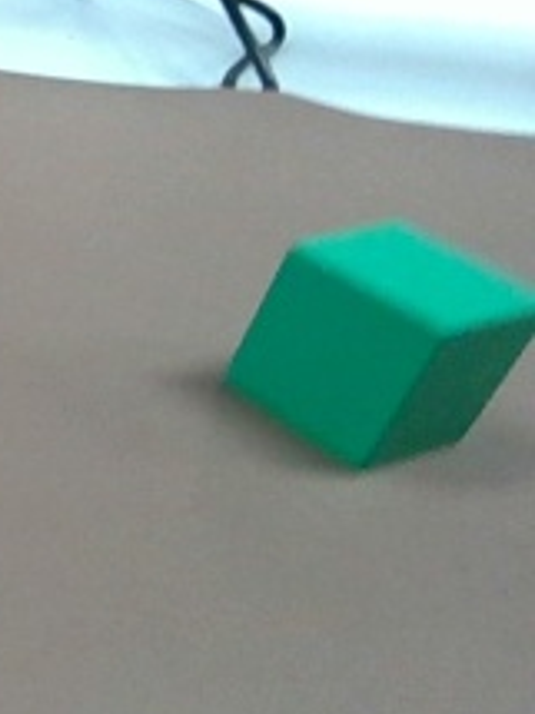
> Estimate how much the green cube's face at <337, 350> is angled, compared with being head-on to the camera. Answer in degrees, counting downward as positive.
11
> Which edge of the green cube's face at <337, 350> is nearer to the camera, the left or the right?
Right
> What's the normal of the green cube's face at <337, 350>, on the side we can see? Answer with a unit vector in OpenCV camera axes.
(-0.60, 0.16, -0.78)
